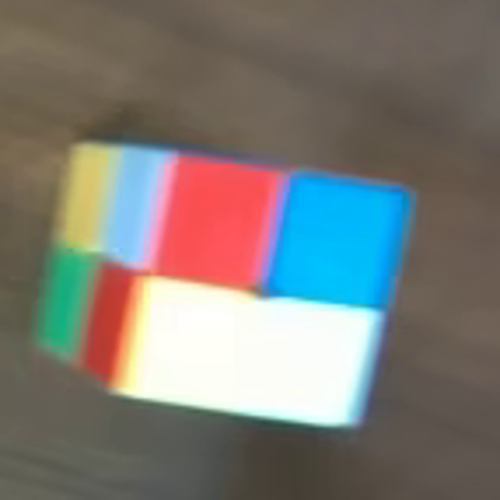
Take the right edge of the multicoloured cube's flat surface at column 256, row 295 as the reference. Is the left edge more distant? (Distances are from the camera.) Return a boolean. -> false
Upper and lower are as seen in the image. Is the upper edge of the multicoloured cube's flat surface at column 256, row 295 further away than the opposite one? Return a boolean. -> false
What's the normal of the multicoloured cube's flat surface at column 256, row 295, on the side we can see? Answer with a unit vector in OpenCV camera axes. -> (0.45, 0.15, -0.88)
